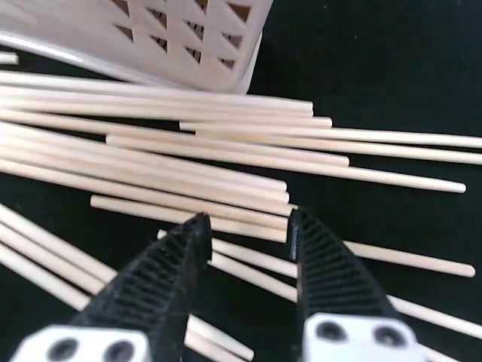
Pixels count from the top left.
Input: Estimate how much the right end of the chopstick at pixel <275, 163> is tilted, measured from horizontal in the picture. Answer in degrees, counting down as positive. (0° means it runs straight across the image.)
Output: 8
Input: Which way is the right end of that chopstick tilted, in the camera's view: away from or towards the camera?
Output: Away from the camera.
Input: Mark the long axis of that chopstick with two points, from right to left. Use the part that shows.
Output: <465, 188> and <106, 140>
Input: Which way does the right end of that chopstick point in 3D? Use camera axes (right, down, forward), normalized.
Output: [0.98, 0.13, 0.12]
